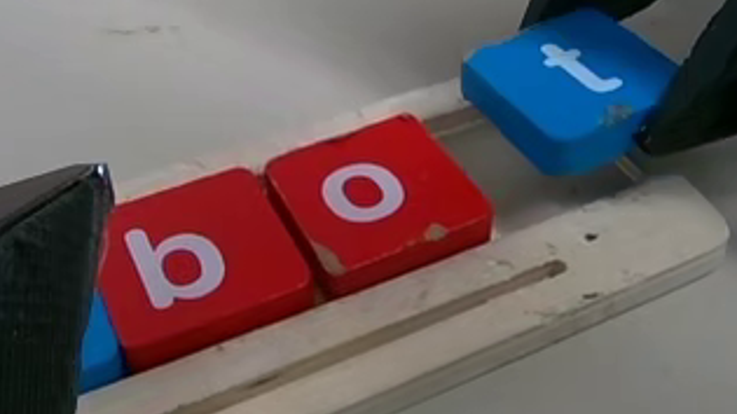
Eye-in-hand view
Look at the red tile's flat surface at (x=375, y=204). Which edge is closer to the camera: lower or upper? Lower
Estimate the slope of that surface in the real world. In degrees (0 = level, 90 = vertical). 1°
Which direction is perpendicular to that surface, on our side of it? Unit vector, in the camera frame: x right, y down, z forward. (0.01, -0.70, -0.71)
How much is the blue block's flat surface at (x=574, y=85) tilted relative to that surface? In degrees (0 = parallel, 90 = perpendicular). 5°
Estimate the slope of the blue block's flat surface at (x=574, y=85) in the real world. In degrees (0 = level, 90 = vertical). 5°
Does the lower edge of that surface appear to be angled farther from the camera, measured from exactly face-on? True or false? False
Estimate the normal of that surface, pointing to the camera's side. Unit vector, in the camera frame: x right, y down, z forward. (-0.07, -0.70, -0.71)
